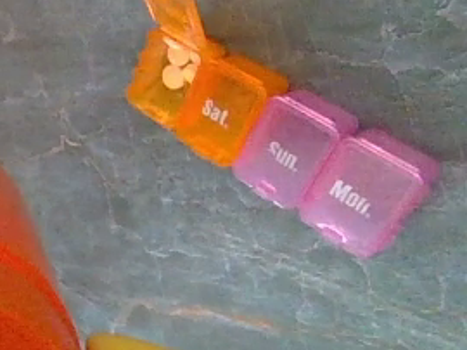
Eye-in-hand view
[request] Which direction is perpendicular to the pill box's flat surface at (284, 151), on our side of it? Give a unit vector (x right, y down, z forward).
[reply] (-0.47, 0.26, -0.84)
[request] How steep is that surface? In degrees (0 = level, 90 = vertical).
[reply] 1 deg
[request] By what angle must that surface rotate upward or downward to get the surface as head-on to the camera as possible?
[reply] turn it up by 15 deg
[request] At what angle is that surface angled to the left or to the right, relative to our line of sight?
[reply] left by 26 deg
